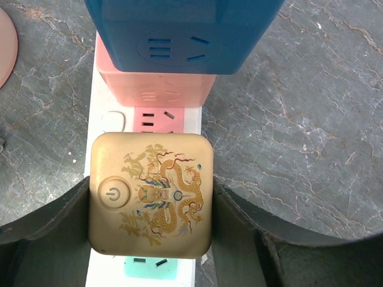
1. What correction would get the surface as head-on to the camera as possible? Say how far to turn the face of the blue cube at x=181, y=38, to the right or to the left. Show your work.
Normal (right, down, forward): (-0.04, 0.98, -0.17)
Result: turn it 3 degrees right
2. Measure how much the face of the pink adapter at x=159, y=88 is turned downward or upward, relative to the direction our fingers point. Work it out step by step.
Normal (right, down, forward): (-0.02, 0.99, -0.15)
Fingers: (-0.09, -0.76, 0.65)
Result: 32 degrees down
